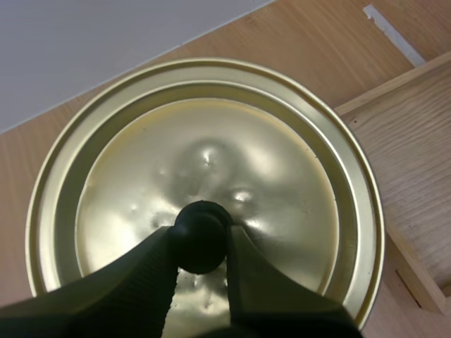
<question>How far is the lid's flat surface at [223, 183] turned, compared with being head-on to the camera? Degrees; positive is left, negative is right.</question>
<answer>3</answer>
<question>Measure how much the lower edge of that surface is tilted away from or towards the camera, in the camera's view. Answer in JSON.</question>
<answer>{"direction": "towards", "degrees": 4}</answer>
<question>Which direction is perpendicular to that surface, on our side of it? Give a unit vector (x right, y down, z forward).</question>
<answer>[-0.04, -0.13, -0.99]</answer>
